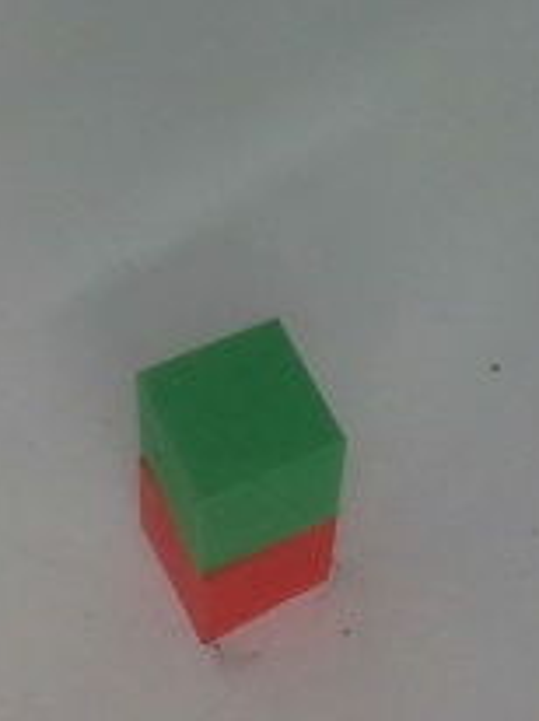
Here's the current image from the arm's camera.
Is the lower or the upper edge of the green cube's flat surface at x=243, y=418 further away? upper
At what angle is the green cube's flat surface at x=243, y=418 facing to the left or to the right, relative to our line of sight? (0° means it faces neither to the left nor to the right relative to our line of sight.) 0°
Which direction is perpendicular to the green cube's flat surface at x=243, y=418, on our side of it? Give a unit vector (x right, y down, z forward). [0.01, -0.48, -0.88]
